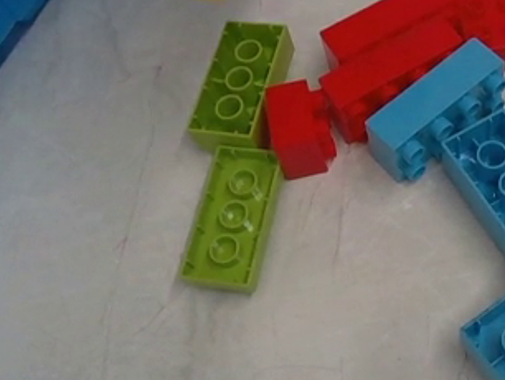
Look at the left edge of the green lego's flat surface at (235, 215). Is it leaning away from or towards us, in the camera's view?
Away
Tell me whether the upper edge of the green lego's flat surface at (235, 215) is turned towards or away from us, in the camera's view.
Away
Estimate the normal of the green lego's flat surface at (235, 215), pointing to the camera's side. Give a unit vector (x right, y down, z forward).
x=-0.25, y=-0.42, z=-0.87
